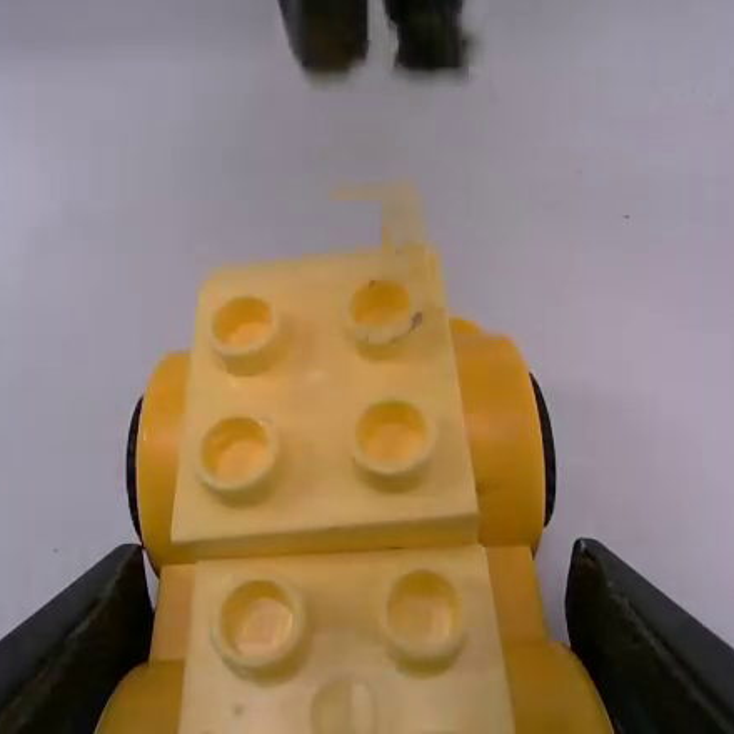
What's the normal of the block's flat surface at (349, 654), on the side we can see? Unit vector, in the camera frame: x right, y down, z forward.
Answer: (-0.03, -0.51, -0.86)
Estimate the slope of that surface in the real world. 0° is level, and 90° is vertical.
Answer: 4 deg
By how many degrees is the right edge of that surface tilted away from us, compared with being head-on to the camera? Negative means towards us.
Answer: -3
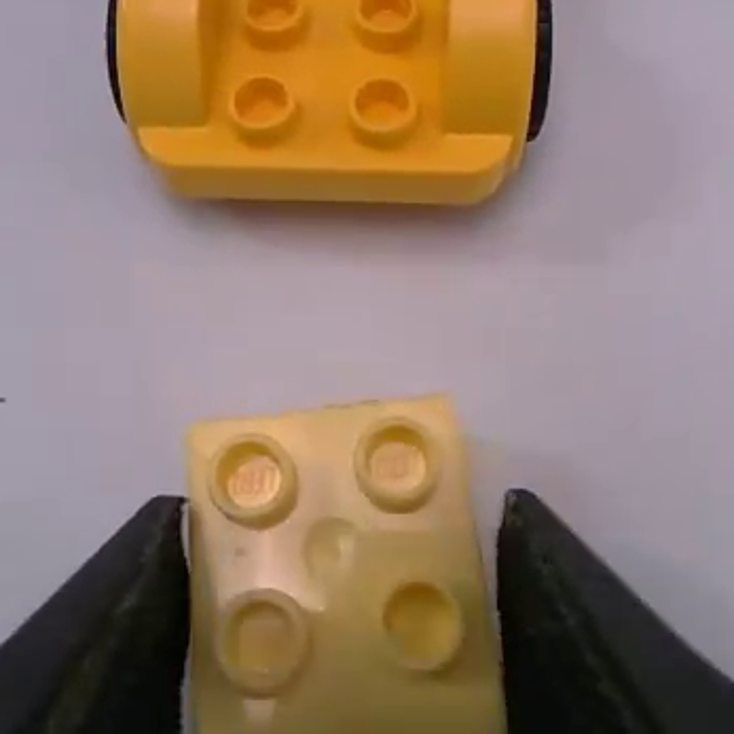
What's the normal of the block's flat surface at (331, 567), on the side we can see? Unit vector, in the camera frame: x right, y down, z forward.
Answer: (0.02, -0.21, -0.98)
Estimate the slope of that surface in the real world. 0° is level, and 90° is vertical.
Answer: 4 deg
